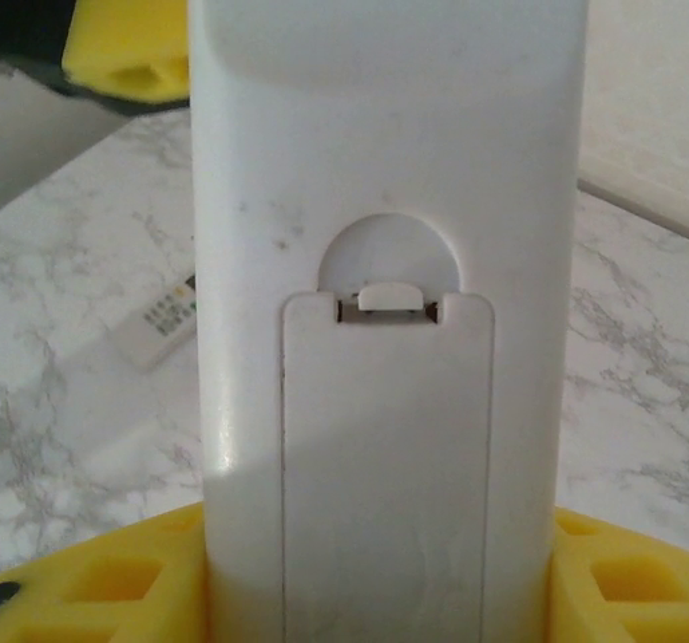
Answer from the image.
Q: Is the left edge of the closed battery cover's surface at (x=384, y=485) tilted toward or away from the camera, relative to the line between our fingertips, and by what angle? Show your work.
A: Normal (right, down, forward): (0.00, 0.09, -1.00)
Line between the fingertips: (1.00, 0.00, -0.07)
Result: 4 degrees toward the camera.
